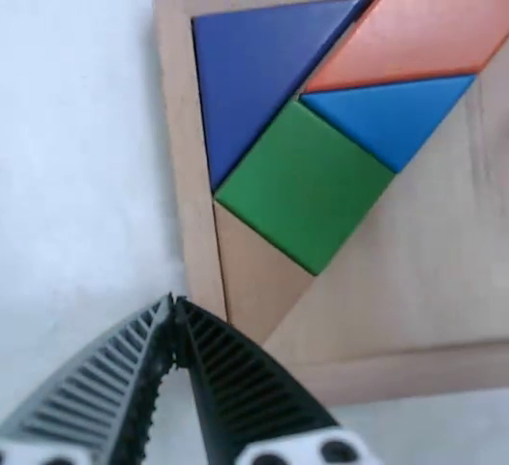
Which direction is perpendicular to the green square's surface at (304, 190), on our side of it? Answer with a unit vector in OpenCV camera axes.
x=0.07, y=-0.01, z=-1.00
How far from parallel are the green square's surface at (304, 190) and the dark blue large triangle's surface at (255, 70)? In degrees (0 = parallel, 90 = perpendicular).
2 degrees
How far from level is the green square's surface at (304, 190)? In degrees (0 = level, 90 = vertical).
1 degree
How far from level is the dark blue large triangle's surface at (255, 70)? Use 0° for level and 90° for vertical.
3 degrees
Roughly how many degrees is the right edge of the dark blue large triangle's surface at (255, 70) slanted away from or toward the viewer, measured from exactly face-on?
away by 5 degrees
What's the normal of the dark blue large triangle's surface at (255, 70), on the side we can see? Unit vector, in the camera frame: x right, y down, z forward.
x=0.08, y=0.03, z=-1.00
